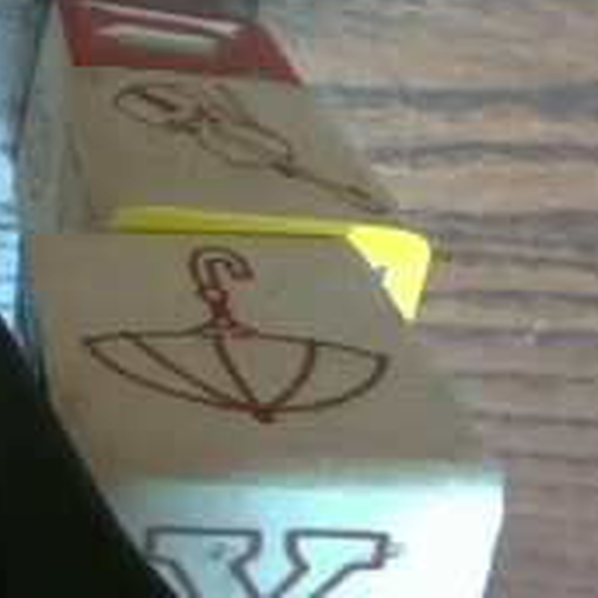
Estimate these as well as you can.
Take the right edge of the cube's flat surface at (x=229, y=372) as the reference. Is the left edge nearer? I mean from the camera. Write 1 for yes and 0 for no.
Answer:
1
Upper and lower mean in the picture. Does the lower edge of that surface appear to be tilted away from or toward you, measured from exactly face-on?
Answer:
Toward me.
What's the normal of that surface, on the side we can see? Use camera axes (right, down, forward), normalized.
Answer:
[0.18, -0.83, -0.53]
